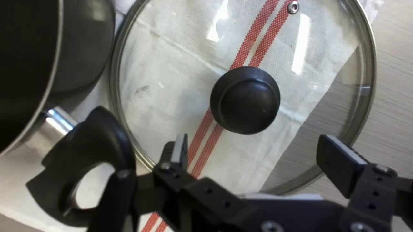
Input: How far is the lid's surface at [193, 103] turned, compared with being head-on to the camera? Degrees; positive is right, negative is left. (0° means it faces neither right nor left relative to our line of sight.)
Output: -3
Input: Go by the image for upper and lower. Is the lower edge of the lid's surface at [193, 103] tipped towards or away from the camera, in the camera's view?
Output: Away
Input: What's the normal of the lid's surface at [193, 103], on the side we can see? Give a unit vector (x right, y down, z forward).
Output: [0.00, 0.30, -0.95]
